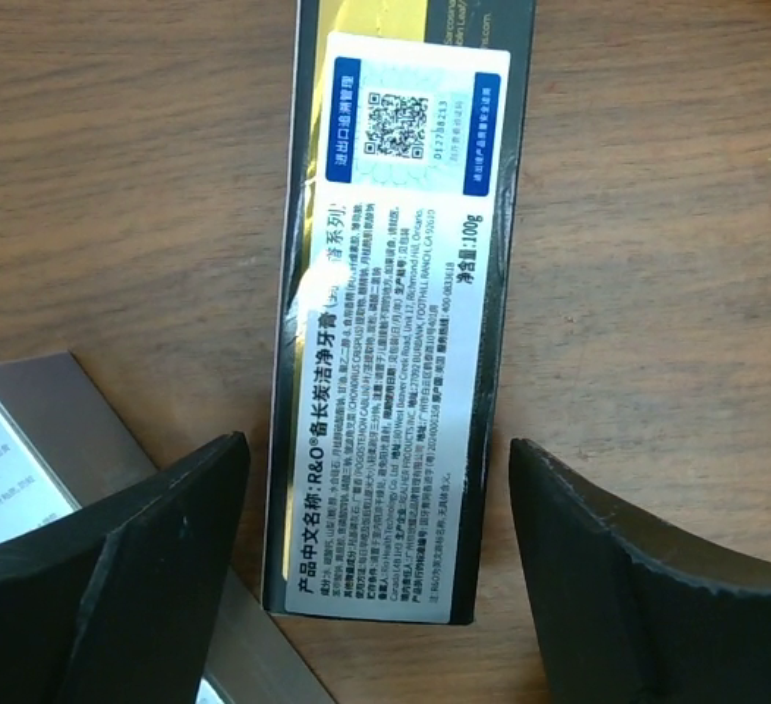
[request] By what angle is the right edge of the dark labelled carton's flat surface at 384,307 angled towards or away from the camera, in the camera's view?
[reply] Towards by 1°.
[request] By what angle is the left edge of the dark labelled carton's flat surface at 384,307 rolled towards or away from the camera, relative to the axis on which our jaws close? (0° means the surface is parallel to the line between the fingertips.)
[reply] 0°.
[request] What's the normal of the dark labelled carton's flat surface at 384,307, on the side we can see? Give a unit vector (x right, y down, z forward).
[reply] (-0.02, 0.10, -1.00)
